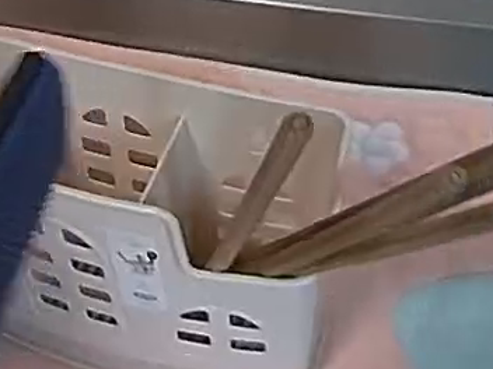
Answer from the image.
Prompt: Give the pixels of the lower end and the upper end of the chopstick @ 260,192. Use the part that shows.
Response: 214,271 and 304,111

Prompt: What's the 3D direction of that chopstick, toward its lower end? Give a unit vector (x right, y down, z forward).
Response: (-0.48, 0.87, -0.10)

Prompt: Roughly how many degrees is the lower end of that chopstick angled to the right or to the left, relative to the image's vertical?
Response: 29° left.

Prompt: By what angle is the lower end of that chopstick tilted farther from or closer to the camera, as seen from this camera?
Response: 6° closer.

